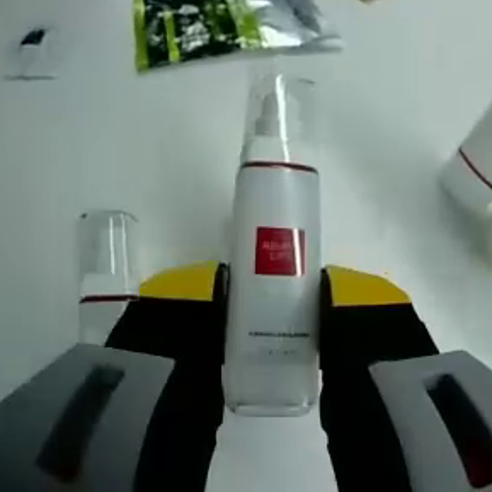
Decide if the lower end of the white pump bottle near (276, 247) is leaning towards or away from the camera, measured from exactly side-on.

Towards.

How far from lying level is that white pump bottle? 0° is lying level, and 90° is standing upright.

2 degrees.

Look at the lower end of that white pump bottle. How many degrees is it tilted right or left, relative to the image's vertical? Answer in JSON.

{"direction": "left", "degrees": 1}

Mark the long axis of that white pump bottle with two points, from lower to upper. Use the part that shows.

(273, 415) and (277, 75)

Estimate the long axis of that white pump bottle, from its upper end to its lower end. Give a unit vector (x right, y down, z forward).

[-0.05, 0.96, -0.27]

